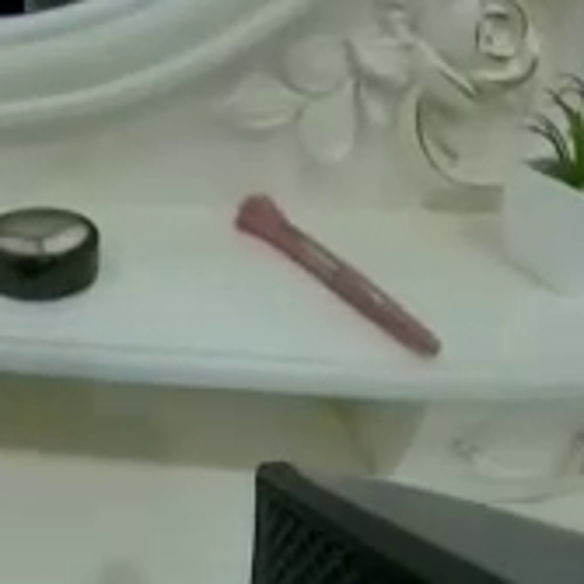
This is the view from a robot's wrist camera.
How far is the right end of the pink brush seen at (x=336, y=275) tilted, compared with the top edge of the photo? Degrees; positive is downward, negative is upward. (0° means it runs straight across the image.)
37
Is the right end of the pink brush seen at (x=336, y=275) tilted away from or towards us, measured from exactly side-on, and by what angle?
Towards by 38 degrees
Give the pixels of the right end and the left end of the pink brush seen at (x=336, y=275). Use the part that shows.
(x=437, y=353) and (x=240, y=203)
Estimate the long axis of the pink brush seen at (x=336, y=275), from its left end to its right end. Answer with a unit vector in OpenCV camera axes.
[0.59, 0.52, -0.62]
